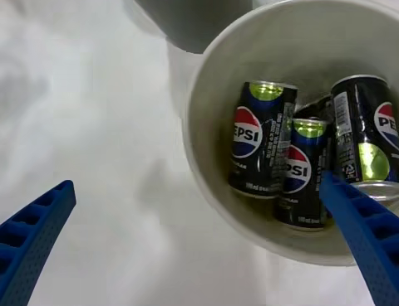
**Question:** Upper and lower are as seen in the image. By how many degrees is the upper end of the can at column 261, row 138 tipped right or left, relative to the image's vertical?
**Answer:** Right by 8 deg

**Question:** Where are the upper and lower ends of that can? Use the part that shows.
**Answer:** column 269, row 81 and column 253, row 196

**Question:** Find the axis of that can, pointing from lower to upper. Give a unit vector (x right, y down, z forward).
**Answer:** [0.16, -0.99, -0.06]

